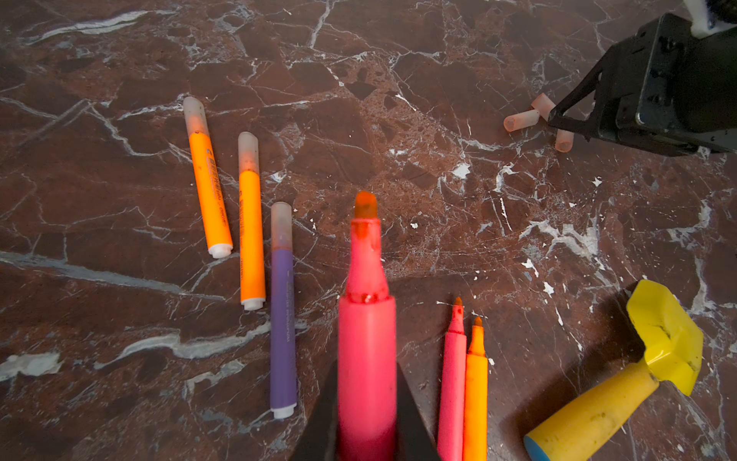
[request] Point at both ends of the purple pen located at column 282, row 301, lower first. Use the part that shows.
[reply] column 284, row 418 and column 280, row 202
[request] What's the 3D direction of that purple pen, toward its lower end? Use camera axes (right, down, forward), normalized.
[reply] [0.14, 0.93, -0.34]
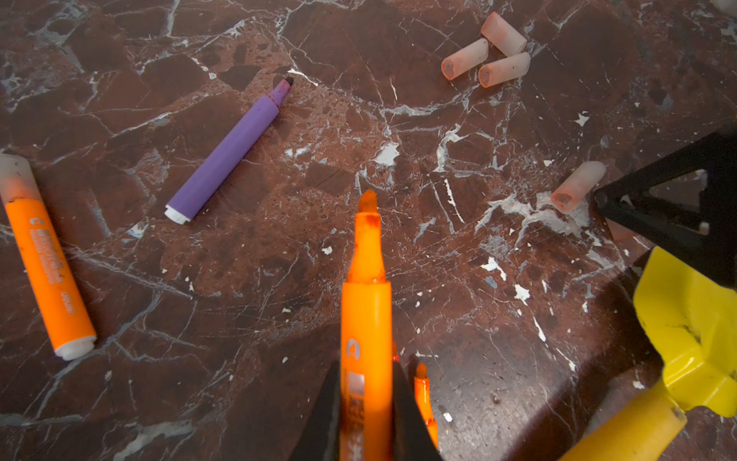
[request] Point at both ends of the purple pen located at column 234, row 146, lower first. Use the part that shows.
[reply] column 171, row 220 and column 292, row 78
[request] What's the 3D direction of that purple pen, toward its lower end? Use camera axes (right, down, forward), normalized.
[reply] [-0.53, 0.81, -0.26]
